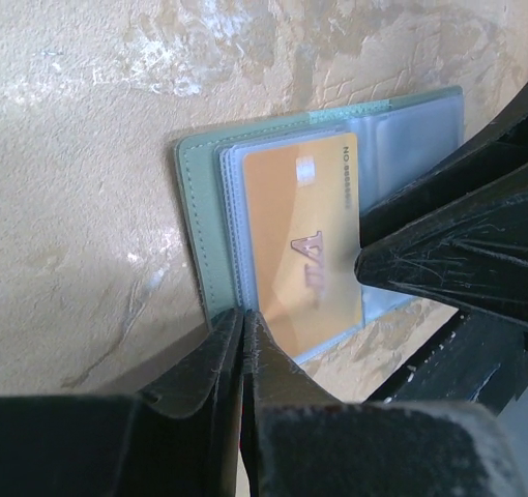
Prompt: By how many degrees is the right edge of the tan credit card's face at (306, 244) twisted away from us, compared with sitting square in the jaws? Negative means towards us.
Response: 34

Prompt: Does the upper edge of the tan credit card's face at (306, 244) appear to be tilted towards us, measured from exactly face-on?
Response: Yes.

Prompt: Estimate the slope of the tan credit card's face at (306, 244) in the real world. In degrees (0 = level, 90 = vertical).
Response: 3°.

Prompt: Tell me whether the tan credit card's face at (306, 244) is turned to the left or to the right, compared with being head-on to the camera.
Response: Right.

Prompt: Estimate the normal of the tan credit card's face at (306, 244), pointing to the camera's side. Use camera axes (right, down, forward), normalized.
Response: [0.56, 0.20, -0.80]

